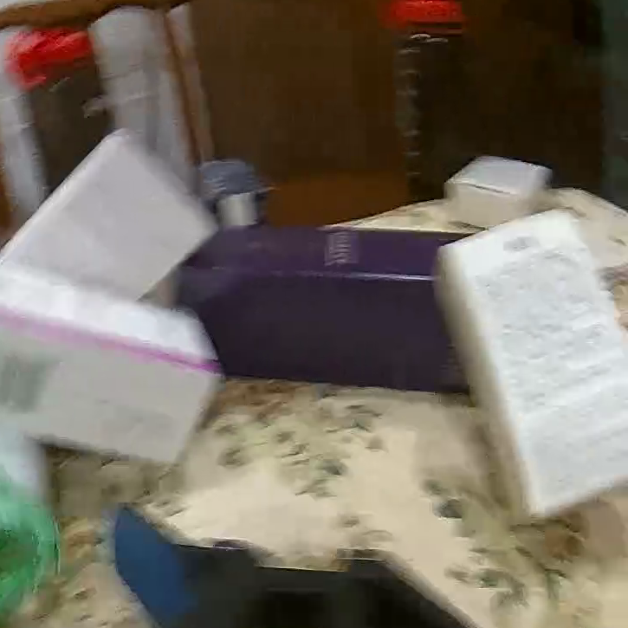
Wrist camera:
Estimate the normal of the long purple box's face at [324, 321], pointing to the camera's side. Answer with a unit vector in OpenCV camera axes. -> [-0.10, 0.49, -0.87]
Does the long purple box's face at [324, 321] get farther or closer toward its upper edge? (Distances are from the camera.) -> Closer.
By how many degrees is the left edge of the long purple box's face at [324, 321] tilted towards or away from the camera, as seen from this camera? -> Away by 6°.
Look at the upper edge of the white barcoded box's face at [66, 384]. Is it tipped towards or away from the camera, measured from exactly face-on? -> Towards.
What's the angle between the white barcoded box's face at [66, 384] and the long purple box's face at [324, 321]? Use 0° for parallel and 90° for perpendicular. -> 31°.
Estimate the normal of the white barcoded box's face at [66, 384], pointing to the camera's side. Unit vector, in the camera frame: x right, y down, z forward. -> [0.40, 0.32, -0.86]
